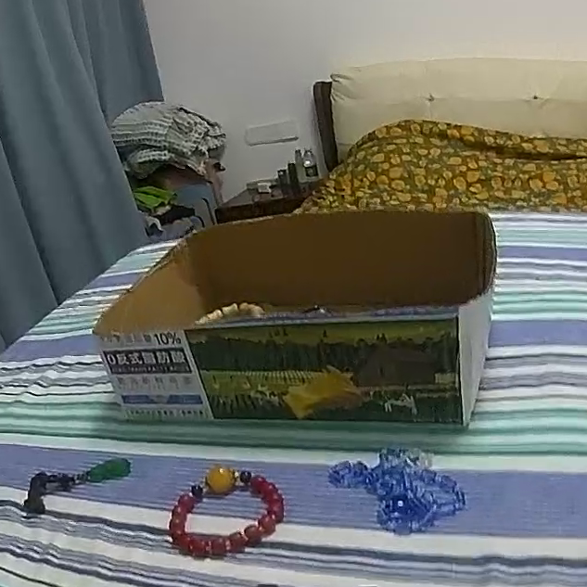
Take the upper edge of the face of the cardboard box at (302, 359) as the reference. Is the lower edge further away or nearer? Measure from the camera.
Further away
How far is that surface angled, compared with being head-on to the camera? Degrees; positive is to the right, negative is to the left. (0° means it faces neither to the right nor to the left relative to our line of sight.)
-19
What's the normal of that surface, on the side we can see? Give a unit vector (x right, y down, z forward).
(-0.29, 0.42, -0.86)
